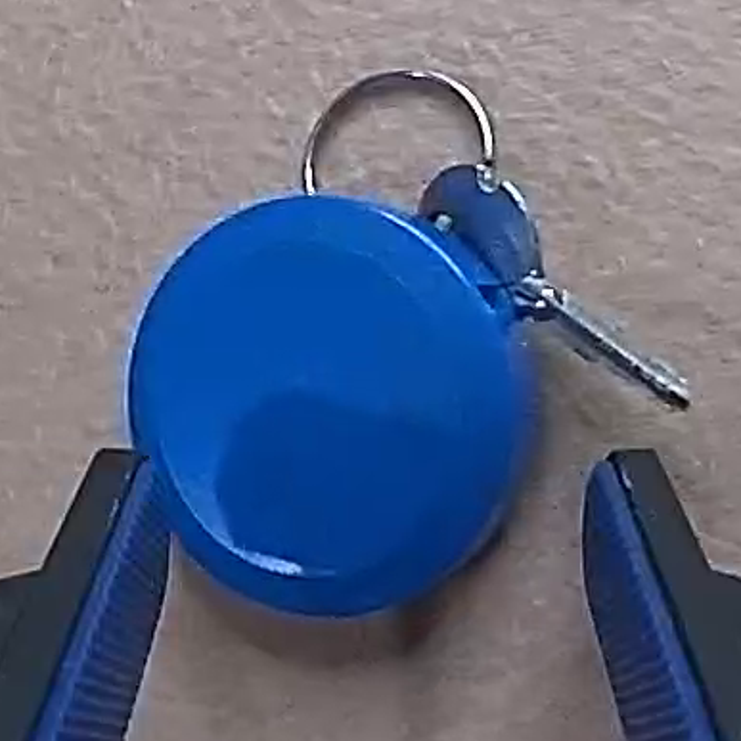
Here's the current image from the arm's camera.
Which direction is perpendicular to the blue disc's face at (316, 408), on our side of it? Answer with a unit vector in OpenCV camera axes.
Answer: (-0.35, 0.04, -0.93)
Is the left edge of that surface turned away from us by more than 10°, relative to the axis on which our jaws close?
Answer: Yes
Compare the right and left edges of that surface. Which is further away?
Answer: Left
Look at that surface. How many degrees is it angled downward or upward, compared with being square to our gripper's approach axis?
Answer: 22° up
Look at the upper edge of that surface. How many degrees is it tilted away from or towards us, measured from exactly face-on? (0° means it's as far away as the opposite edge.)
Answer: 4° towards
